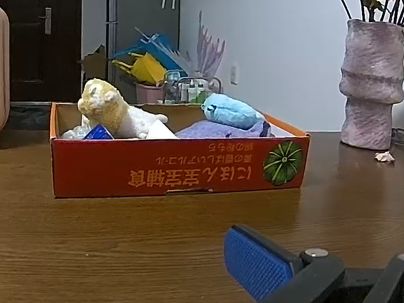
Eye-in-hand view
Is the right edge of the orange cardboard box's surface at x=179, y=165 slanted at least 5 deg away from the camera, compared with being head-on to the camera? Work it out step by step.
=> Normal (right, down, forward): [0.32, 0.33, -0.89]
Result: yes
